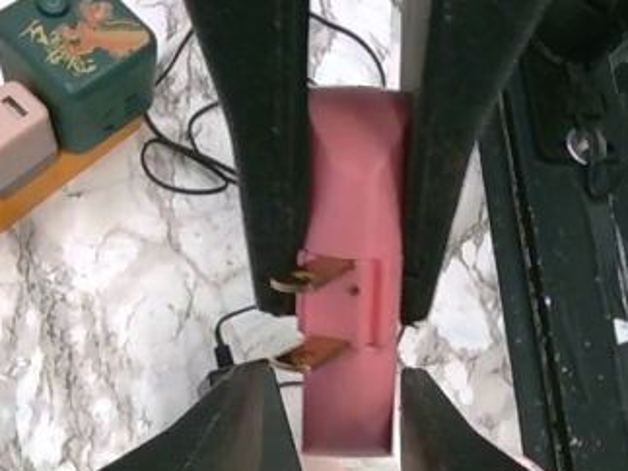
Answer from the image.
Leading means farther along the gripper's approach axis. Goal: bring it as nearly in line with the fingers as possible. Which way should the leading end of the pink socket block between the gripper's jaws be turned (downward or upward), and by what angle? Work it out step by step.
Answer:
Ends: upper x=360, y=89; lower x=355, y=454
Axis, lower to upper (right, down, forward): x=0.00, y=-0.98, z=-0.20
Fingers: x=0.04, y=-0.72, z=0.69
Result: Turn it downward by 56 degrees
